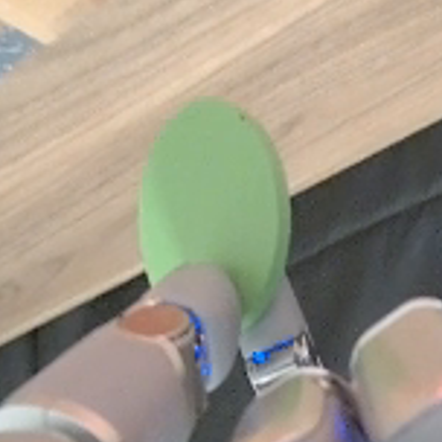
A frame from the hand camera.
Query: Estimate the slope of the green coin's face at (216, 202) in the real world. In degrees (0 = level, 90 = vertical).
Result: 89°
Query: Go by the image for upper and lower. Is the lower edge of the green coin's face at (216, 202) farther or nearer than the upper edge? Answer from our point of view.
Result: nearer
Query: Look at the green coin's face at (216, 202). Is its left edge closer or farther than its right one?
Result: farther
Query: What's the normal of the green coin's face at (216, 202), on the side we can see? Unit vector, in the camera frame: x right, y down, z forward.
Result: [-0.56, -0.22, -0.80]
